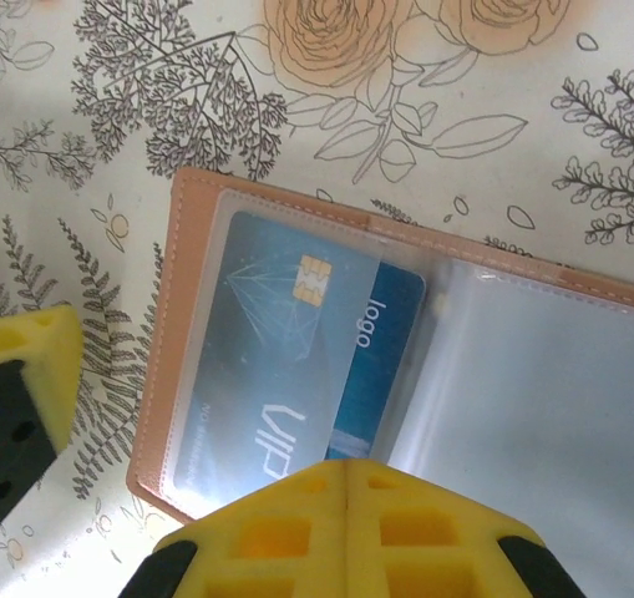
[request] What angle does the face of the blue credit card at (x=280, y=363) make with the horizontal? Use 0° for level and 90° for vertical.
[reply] 3 deg
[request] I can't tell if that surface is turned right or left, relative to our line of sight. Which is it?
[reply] Left
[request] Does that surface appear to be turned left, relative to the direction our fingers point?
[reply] Yes
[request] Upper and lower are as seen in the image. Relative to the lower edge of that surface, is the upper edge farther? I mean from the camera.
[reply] No
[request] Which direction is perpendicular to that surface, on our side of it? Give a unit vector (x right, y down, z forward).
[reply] (-0.48, 0.08, -0.88)
